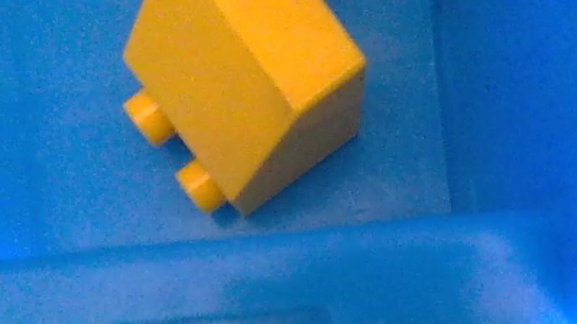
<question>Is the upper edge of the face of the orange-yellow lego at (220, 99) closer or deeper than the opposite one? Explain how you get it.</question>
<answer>Normal (right, down, forward): (-0.58, 0.30, -0.76)
Result: Closer.</answer>
